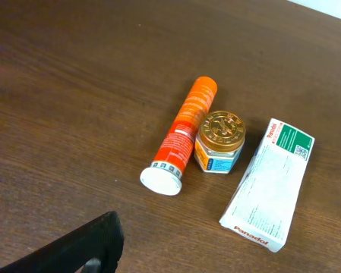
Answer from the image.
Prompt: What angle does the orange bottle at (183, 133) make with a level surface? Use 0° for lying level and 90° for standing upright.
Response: 2°

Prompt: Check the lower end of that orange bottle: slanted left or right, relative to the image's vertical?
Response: left

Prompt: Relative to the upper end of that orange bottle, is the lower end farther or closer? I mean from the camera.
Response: closer

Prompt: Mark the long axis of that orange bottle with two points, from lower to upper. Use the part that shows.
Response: (156, 192) and (209, 77)

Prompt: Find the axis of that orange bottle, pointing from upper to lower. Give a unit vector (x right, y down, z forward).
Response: (-0.35, 0.73, -0.59)

